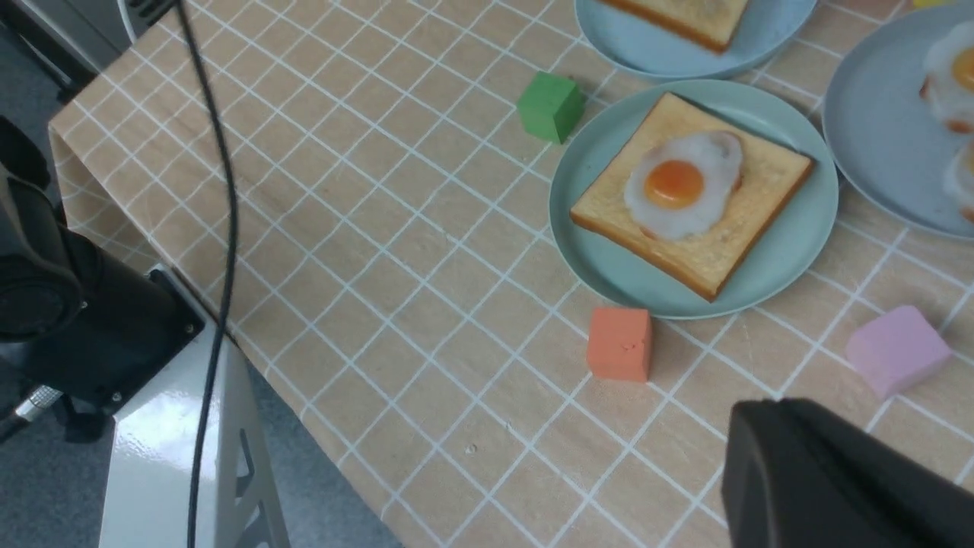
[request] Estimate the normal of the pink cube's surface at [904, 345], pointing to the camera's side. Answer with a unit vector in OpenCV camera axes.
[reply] [-0.30, -0.45, -0.84]
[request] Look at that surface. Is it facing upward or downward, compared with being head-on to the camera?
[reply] Up.
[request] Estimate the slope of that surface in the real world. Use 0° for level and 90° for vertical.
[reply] 1 degree.
